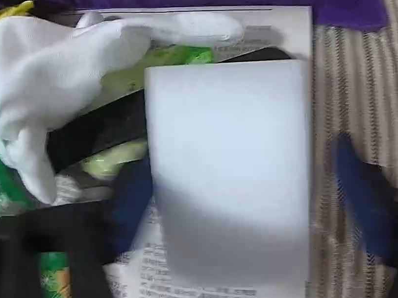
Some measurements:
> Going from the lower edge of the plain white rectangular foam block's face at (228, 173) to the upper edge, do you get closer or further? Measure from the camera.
closer
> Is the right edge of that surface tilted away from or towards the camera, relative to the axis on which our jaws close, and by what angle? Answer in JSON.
{"direction": "towards", "degrees": 1}
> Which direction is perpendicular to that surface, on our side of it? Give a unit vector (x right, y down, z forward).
x=-0.19, y=0.15, z=-0.97
